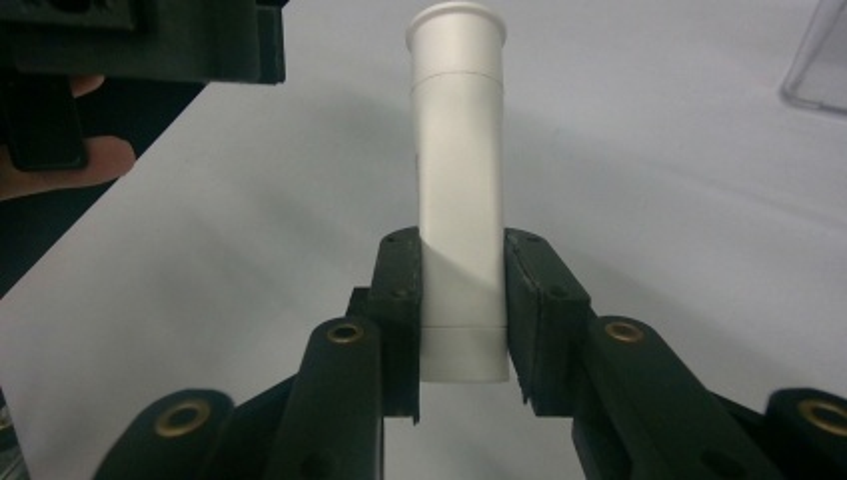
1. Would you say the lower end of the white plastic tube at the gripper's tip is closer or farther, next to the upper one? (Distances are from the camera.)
closer
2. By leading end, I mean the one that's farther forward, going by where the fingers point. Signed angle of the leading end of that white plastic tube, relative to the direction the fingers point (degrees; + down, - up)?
-66
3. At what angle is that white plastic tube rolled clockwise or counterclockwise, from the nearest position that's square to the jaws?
1° counterclockwise
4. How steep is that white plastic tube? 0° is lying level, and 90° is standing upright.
22°
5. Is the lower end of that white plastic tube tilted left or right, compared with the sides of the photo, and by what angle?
1° right
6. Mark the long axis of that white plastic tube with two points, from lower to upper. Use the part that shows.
(463, 381) and (454, 2)
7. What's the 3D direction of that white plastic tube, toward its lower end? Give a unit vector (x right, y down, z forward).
[0.01, 0.99, -0.10]
